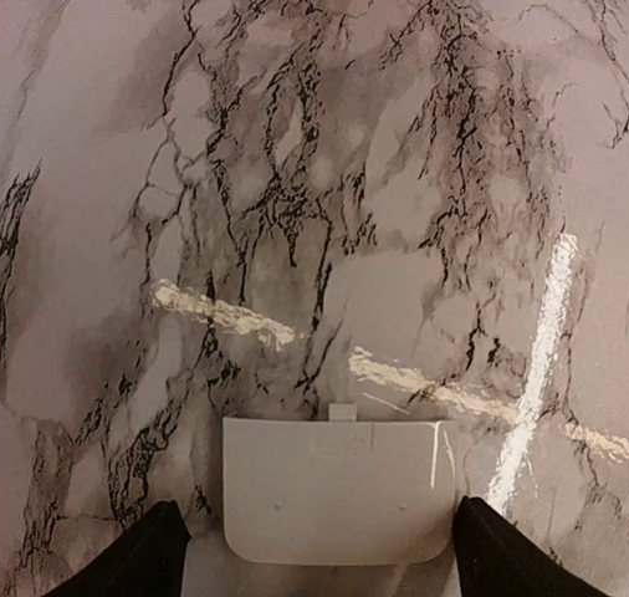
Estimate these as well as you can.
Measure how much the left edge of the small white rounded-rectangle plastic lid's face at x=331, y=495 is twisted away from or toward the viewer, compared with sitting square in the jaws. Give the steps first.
Normal (right, down, forward): (-0.01, -0.13, -0.99)
Line between the fingertips: (1.00, -0.02, -0.01)
Result: 0°.
